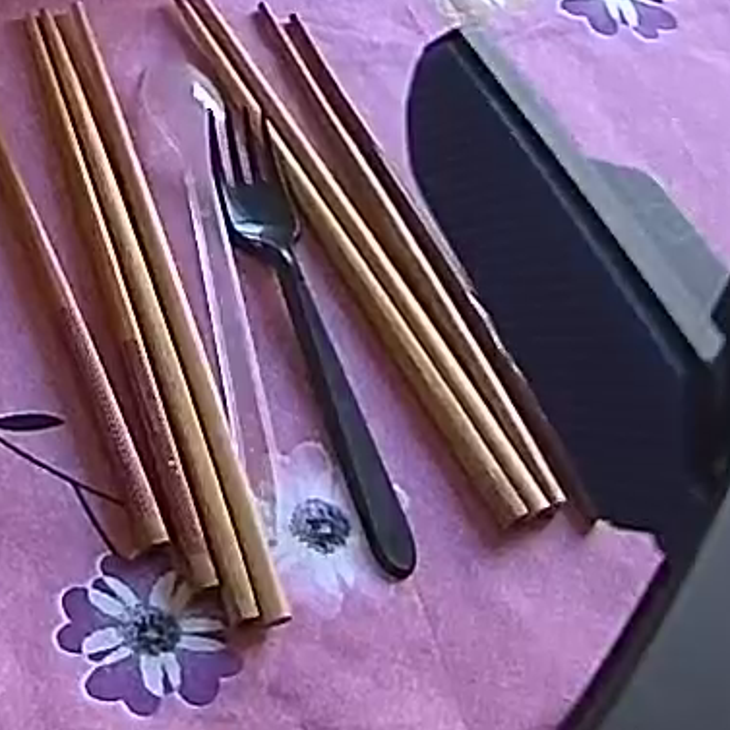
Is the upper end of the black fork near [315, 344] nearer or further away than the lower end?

Further away.

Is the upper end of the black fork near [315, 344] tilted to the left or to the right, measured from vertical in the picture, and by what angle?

21° to the left.

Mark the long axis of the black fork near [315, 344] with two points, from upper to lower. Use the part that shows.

[220, 109] and [404, 577]

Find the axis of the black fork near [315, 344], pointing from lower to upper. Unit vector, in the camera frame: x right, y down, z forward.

x=-0.37, y=-0.85, z=0.37

